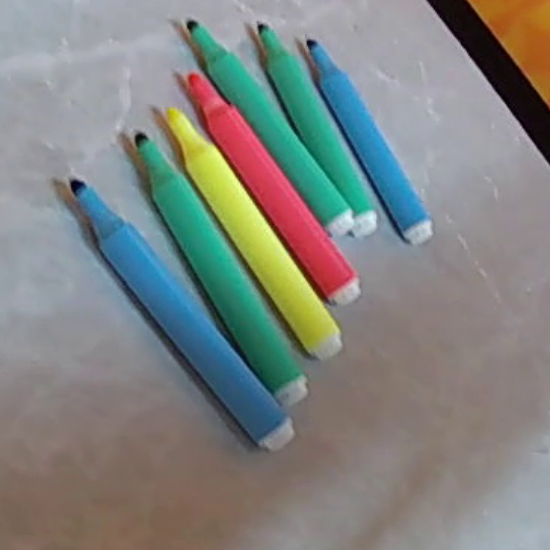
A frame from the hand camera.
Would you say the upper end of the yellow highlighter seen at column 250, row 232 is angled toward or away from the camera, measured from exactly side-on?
Away
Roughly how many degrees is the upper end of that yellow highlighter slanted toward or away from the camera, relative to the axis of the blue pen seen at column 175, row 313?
8° away
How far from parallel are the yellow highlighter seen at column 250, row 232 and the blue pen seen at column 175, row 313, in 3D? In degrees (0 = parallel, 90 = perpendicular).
10°
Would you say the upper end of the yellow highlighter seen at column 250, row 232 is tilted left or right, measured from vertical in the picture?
Left
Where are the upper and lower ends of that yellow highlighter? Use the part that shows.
column 170, row 108 and column 332, row 356
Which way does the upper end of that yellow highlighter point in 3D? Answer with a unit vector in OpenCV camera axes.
x=-0.55, y=-0.82, z=0.15
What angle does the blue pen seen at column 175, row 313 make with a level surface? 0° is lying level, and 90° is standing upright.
0°
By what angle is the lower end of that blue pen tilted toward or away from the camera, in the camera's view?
3° toward
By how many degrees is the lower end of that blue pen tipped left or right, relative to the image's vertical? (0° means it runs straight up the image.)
39° right
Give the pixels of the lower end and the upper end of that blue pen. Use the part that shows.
column 283, row 444 and column 72, row 180
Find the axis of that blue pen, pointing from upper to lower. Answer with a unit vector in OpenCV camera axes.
x=0.63, y=0.78, z=-0.01
